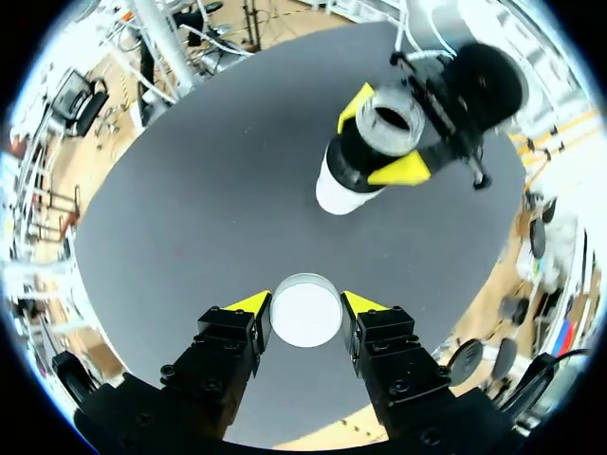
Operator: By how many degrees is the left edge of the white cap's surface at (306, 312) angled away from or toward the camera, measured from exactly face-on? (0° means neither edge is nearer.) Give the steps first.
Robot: Normal (right, down, forward): (-0.04, -0.15, -0.99)
Result: 1° away from the camera
